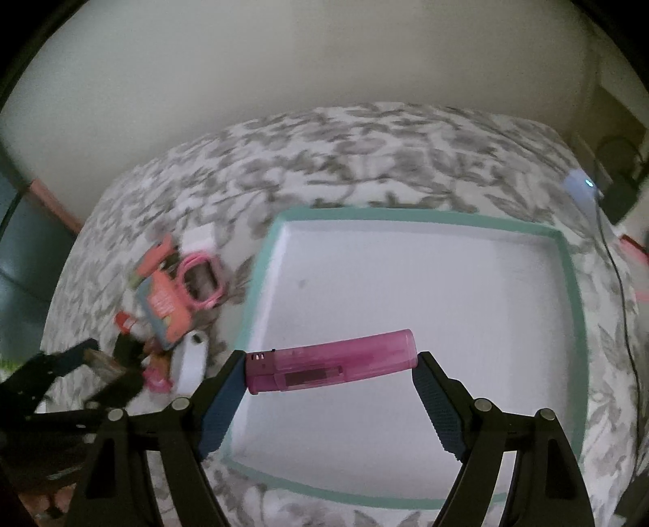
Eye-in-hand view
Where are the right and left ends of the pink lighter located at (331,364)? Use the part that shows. (415,346) and (245,376)
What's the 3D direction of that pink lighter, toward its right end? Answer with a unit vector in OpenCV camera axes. (0.98, -0.13, 0.12)
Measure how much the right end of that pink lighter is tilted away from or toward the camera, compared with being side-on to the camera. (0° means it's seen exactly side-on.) 5° away
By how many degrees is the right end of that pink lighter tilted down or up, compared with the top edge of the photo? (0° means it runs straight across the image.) 10° up
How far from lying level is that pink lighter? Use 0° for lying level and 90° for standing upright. 15°
